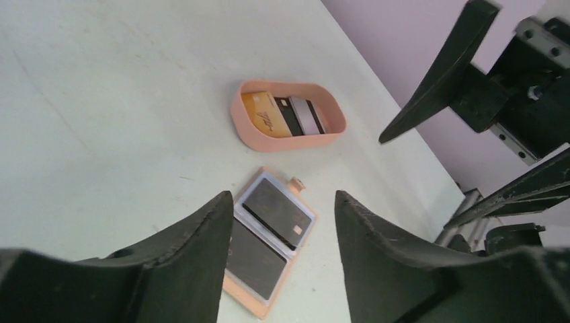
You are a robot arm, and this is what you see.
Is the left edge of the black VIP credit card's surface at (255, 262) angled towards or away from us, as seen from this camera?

towards

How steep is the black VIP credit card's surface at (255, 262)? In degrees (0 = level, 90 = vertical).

2 degrees

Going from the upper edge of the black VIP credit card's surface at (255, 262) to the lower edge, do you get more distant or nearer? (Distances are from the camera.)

nearer

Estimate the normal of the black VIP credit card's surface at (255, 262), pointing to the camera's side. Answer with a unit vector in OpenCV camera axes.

[0.52, -0.49, -0.70]

